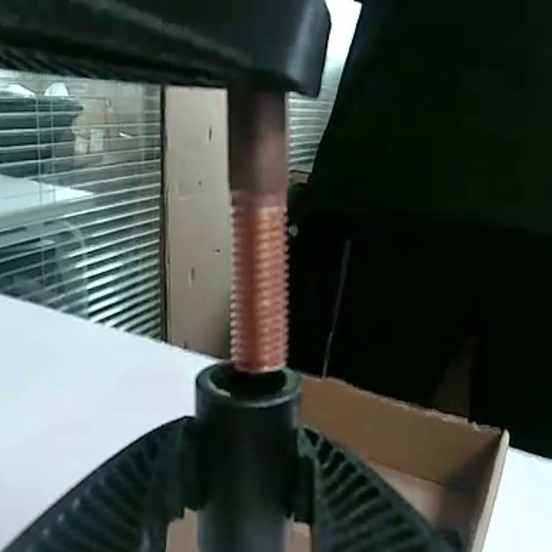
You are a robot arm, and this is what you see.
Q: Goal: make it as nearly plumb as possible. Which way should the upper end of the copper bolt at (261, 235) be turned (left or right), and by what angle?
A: turn it right by 4°
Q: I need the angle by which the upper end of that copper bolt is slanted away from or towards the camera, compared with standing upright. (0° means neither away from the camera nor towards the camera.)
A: away by 6°
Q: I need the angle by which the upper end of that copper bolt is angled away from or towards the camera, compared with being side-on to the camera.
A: towards by 9°
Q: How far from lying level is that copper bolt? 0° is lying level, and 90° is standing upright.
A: 83°
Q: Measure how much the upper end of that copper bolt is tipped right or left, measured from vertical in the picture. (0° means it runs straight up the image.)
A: right by 1°
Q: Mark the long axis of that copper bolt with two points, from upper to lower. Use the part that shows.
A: (262, 89) and (259, 371)
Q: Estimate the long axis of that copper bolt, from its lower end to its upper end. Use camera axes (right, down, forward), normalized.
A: [0.02, -0.98, -0.21]
